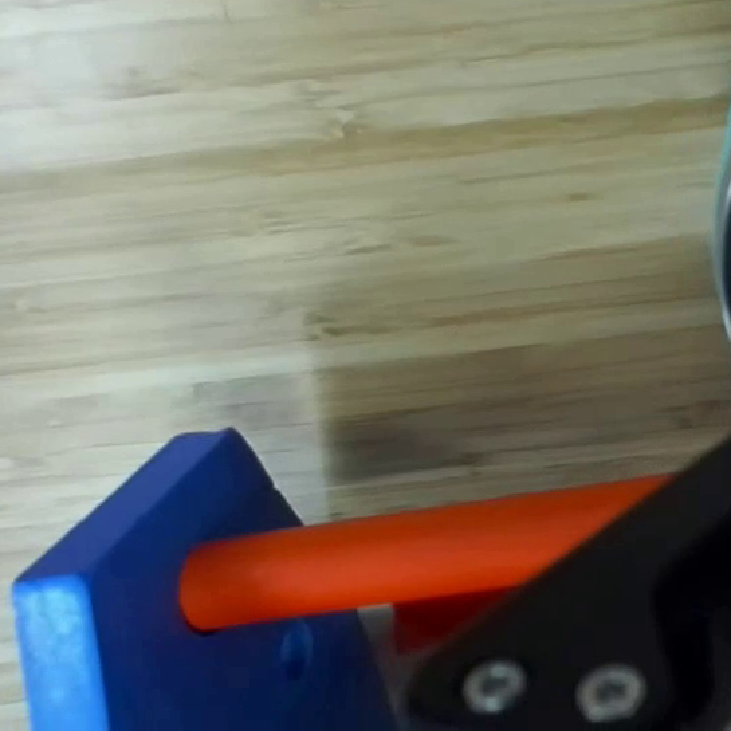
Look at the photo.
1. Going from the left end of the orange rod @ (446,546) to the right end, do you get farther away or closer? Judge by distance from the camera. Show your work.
Ends: right (669,500); left (179,601)
Axis, left to right (right, down, forward): x=0.90, y=-0.17, z=-0.40
Result: Closer
